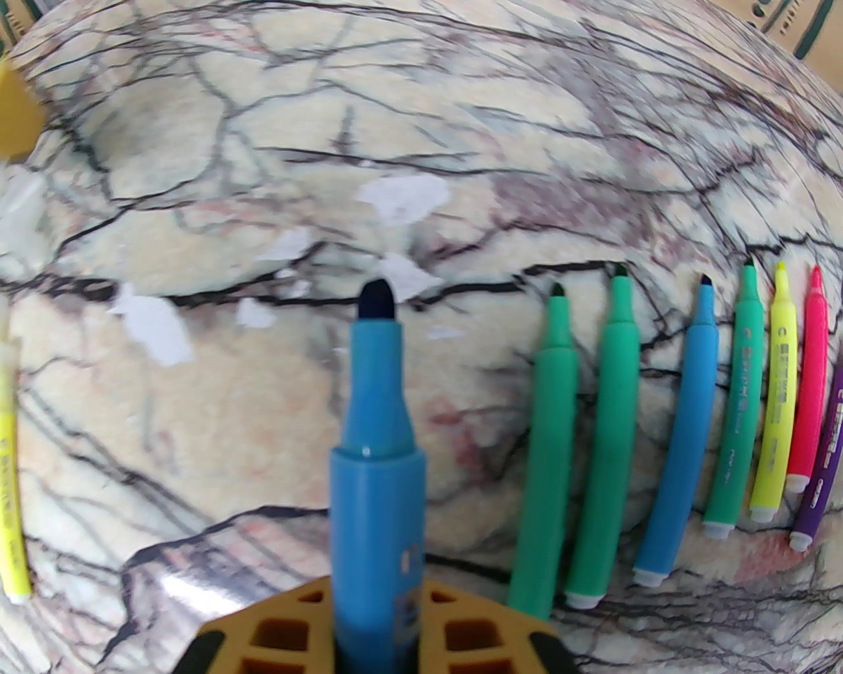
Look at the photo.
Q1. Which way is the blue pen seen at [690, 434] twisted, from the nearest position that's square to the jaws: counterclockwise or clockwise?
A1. clockwise

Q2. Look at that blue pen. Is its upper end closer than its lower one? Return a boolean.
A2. false

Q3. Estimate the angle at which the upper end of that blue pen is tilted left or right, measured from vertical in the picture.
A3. 11 degrees right

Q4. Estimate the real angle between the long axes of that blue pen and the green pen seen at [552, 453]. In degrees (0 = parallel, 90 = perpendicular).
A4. 12 degrees

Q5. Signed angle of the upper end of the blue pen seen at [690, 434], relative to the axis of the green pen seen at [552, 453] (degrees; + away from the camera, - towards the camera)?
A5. 6

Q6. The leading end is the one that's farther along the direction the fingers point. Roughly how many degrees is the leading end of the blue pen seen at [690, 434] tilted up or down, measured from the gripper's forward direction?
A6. 48 degrees up

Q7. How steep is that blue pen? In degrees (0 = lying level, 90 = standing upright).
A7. 0 degrees

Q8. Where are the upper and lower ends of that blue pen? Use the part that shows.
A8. [707, 276] and [645, 586]

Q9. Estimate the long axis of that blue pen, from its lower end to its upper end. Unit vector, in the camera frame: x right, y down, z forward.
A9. [0.32, -0.91, 0.27]

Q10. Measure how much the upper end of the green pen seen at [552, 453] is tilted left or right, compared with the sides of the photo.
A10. 6 degrees right

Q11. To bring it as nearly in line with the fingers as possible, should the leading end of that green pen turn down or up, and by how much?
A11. turn it 46 degrees down

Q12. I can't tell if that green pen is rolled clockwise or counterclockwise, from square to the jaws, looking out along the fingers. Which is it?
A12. clockwise

